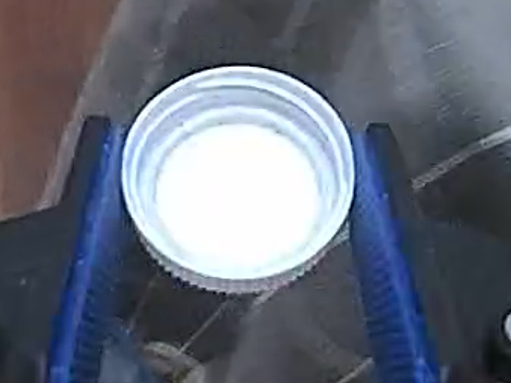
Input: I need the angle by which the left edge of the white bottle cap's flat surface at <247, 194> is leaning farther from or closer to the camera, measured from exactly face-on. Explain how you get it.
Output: Normal (right, down, forward): x=0.00, y=-0.29, z=-0.96
Result: 0°
